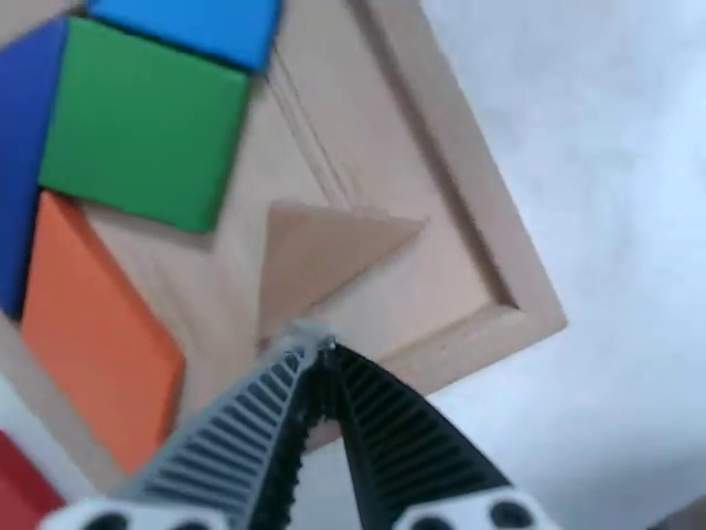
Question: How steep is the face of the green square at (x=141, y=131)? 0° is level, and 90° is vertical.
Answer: 3 degrees

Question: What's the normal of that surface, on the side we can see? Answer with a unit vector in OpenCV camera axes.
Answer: [0.03, 0.25, -0.97]

